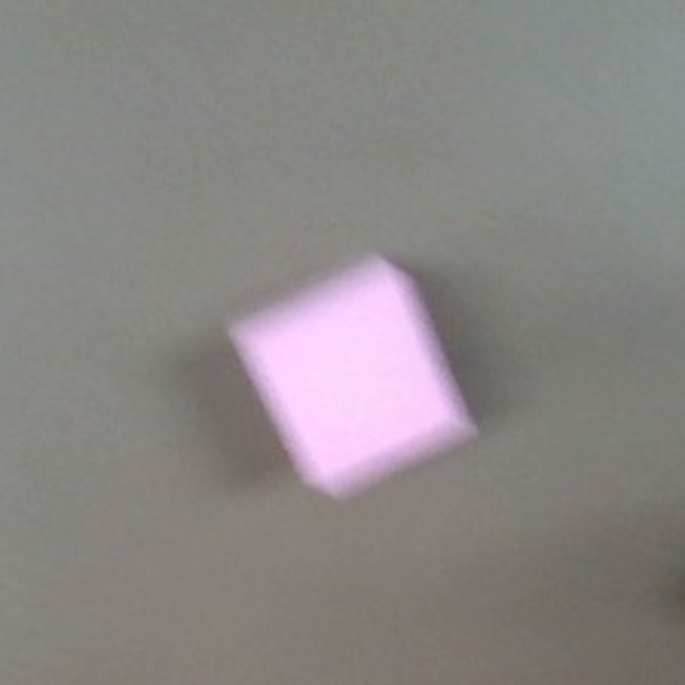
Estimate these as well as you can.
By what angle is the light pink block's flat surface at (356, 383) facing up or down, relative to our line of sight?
5° down

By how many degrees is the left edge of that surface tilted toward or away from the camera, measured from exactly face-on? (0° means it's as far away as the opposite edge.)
6° toward the camera

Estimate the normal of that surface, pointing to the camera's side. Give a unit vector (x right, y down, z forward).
(0.10, 0.06, -0.99)

